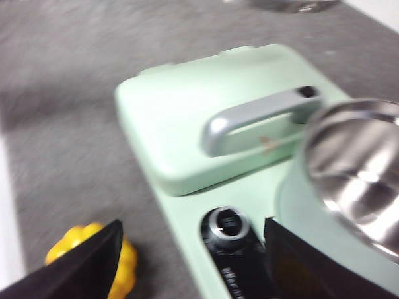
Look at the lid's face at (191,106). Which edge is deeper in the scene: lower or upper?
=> upper
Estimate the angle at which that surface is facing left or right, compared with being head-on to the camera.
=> right by 2°
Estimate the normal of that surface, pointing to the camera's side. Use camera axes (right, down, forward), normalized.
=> (0.05, -0.65, -0.76)
